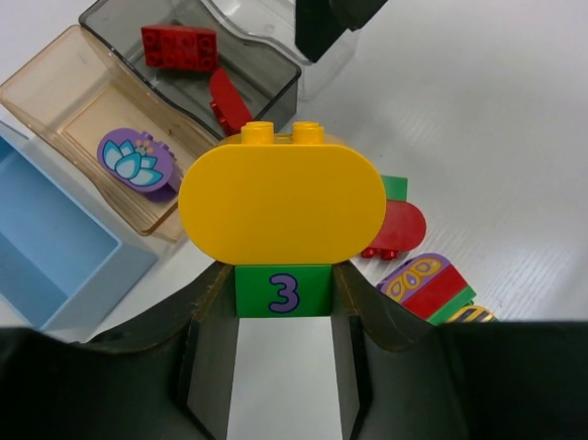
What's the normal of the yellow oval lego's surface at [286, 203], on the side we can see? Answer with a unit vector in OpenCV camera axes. (0.00, 0.30, -0.95)
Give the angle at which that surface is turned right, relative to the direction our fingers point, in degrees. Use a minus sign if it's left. 2
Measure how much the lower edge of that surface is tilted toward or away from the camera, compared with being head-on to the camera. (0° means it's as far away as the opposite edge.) 15° away from the camera.
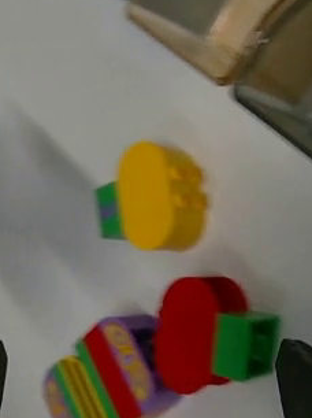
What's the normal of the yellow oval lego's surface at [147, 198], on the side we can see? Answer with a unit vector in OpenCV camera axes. (-0.64, -0.09, -0.76)
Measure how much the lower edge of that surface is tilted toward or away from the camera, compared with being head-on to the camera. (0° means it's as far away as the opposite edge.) 8° toward the camera.
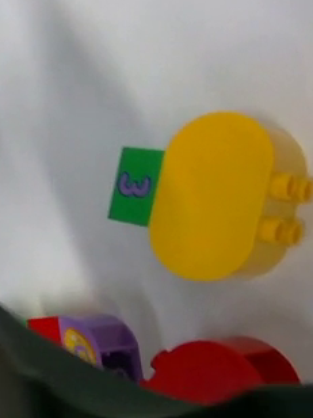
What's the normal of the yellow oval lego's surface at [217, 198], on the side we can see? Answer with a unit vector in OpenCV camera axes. (-0.47, -0.09, -0.88)
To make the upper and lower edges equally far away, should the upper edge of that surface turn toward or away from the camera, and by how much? Turn it 6° toward the camera.
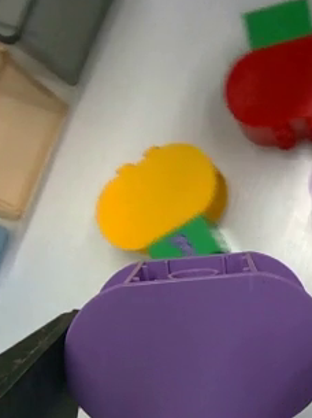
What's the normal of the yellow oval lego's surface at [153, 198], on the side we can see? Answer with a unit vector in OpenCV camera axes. (-0.33, -0.16, -0.93)
